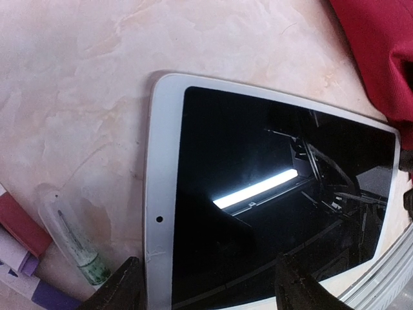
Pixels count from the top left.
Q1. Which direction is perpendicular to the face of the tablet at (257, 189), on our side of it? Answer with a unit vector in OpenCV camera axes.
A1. x=0.32, y=0.09, z=-0.94

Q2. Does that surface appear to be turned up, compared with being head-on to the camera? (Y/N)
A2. N

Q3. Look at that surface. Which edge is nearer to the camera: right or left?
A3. Left

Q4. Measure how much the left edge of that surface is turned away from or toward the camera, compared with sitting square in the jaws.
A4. Toward by 19 deg

